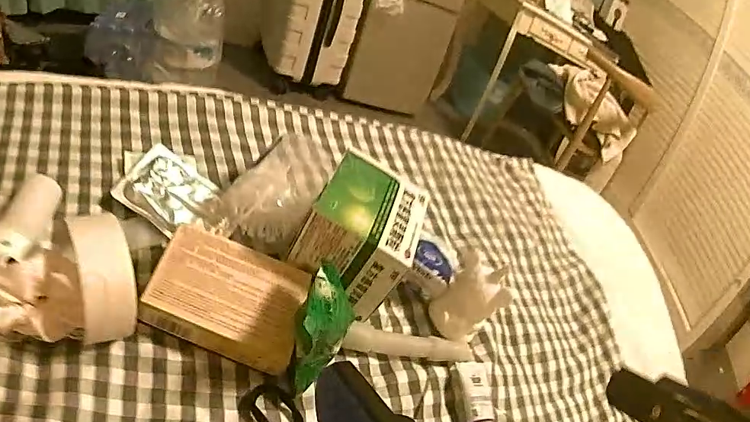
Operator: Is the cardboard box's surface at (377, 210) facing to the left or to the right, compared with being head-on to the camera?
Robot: Right
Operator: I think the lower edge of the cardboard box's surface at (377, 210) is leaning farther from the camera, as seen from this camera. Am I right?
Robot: No
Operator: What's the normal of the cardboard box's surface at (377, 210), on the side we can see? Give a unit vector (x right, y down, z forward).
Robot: (0.46, -0.64, -0.61)
